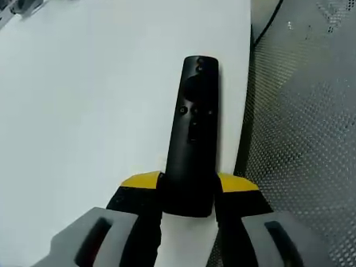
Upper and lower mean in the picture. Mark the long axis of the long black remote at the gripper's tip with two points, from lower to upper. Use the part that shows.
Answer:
(x=185, y=216) and (x=201, y=56)
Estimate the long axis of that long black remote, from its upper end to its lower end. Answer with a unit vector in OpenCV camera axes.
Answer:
[-0.13, 0.95, -0.30]
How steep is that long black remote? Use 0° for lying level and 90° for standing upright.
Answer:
1 degree
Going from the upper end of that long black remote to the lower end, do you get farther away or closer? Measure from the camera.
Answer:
Closer
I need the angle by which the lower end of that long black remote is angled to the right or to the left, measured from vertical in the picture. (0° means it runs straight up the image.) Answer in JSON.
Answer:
{"direction": "left", "degrees": 6}
